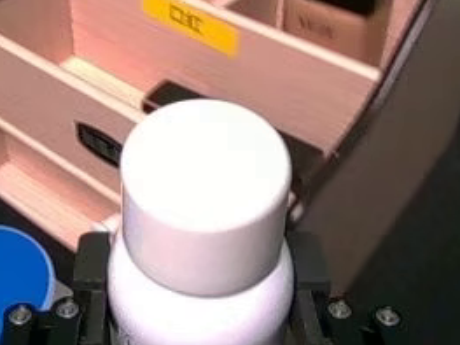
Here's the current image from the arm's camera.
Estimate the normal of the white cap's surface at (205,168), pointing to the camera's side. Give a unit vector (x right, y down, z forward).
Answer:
[0.05, -0.65, -0.76]
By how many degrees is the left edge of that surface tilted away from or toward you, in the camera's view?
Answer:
2 deg toward me
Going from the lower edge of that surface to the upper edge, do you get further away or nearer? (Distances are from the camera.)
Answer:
further away
